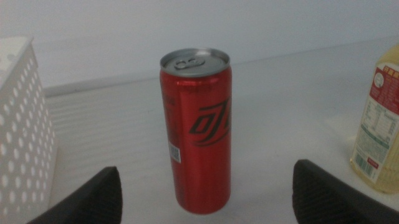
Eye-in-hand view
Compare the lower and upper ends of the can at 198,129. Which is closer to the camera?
the upper end
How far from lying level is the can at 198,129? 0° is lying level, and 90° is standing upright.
88 degrees
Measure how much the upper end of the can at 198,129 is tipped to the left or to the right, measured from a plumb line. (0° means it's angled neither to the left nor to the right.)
0 degrees
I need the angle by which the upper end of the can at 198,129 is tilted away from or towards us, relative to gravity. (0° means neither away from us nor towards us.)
towards us by 2 degrees
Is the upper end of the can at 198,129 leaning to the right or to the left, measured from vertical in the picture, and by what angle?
to the left by 4 degrees
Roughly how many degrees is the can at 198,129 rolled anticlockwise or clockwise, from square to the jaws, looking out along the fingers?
anticlockwise by 1 degree
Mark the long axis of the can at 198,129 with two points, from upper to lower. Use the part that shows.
192,48 and 204,214
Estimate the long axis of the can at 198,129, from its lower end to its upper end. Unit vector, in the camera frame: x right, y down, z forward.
(-0.05, -0.84, -0.54)
